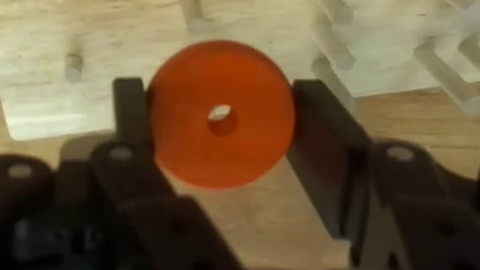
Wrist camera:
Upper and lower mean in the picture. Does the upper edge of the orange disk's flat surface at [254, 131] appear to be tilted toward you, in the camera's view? Yes
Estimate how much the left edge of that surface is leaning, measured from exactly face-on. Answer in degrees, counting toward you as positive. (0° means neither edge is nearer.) 12
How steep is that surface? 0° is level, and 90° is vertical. 15°
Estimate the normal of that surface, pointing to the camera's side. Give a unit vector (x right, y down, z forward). (0.19, 0.25, -0.95)
